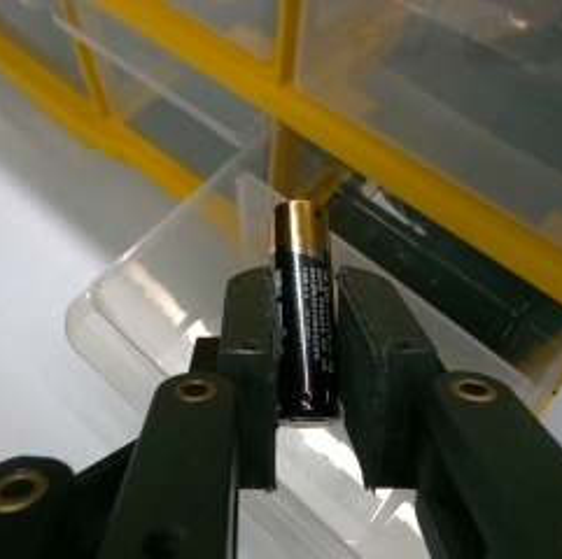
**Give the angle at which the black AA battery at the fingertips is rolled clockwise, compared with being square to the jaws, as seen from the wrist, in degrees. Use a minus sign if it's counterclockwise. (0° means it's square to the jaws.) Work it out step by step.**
Ends: upper (297, 200); lower (312, 425)
Axis, lower to upper (right, down, forward): [-0.05, -0.92, 0.38]
Fingers: [-0.04, -0.31, 0.95]
Result: -3

